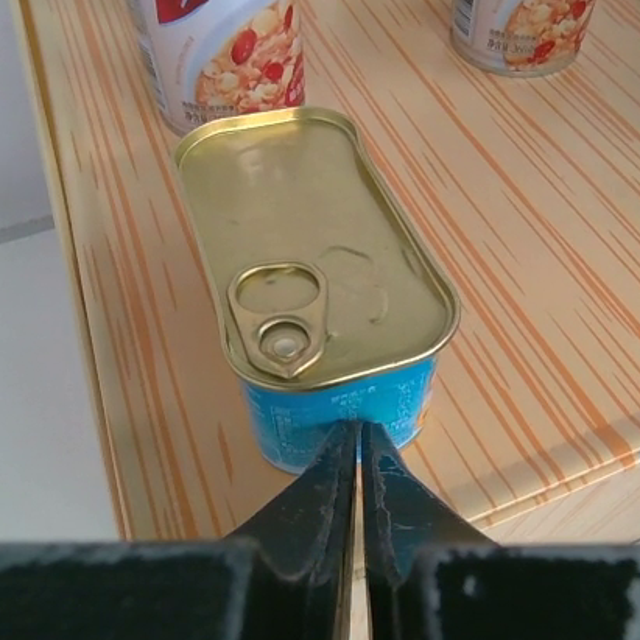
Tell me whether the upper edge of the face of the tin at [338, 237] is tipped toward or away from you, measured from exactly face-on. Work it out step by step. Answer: Normal (right, down, forward): [-0.02, -0.60, -0.80]
Result: Away from me.
